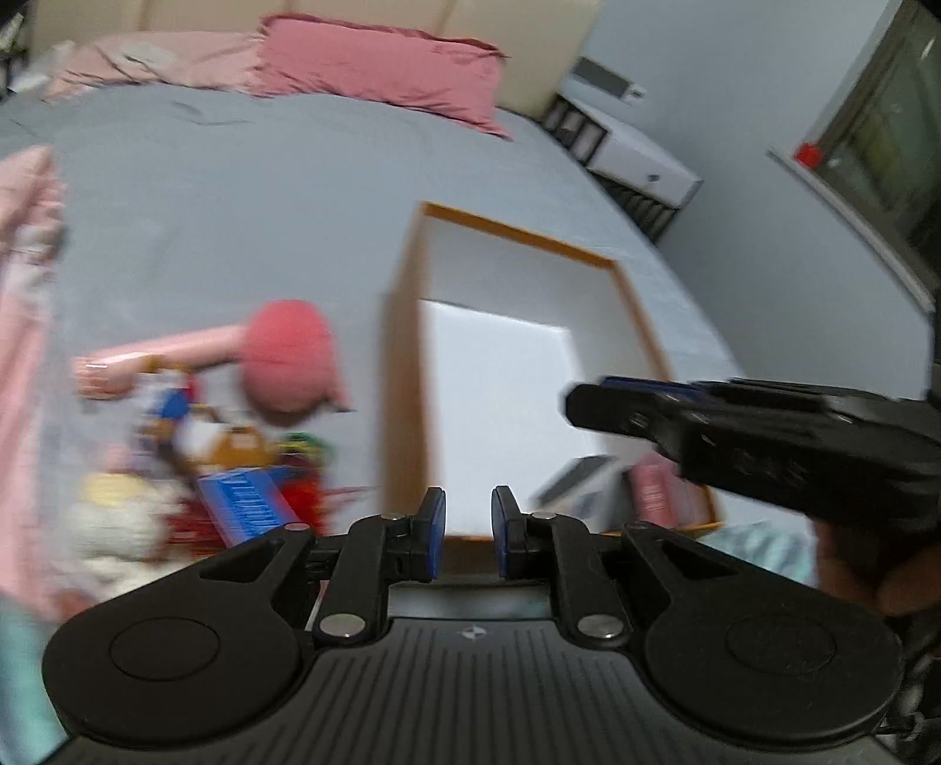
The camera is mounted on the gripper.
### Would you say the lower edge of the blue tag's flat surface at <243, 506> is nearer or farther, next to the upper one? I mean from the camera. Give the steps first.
Normal (right, down, forward): x=0.51, y=-0.72, z=-0.47
Result: nearer

